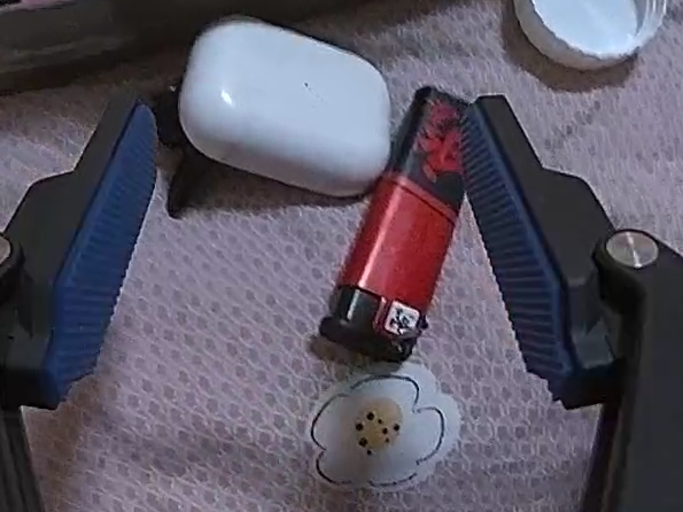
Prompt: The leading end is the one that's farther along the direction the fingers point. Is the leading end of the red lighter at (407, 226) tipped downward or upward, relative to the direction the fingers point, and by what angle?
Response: Upward by 25 deg

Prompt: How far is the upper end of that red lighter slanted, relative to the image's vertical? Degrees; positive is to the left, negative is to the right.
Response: -17

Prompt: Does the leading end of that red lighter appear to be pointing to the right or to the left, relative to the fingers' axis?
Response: To the right

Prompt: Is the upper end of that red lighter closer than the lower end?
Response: No

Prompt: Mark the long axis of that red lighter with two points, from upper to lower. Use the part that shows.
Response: (446, 92) and (363, 357)

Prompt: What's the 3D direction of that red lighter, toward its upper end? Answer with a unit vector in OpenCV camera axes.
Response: (0.31, -0.87, 0.38)

